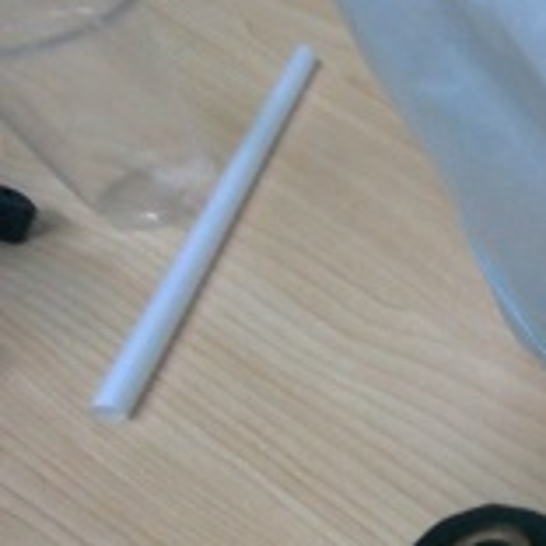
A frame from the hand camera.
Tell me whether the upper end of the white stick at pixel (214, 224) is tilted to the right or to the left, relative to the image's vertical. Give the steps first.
Ends: upper (310, 49); lower (105, 419)
Result: Right

